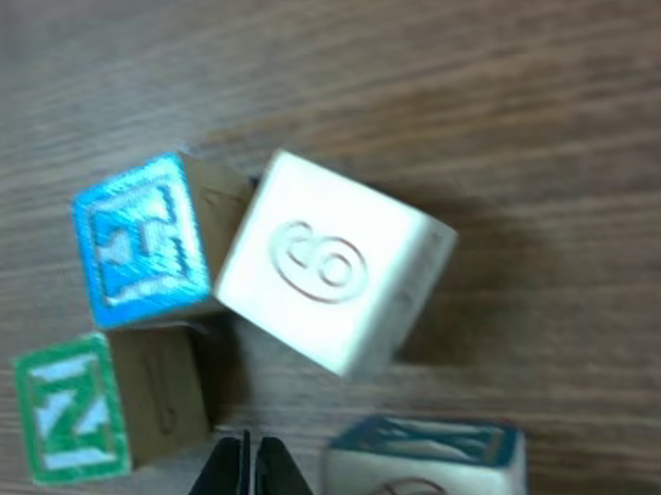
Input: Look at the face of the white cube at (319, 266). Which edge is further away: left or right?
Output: Left.
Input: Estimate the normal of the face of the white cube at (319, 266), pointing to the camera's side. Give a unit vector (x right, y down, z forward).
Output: [-0.34, -0.06, -0.94]
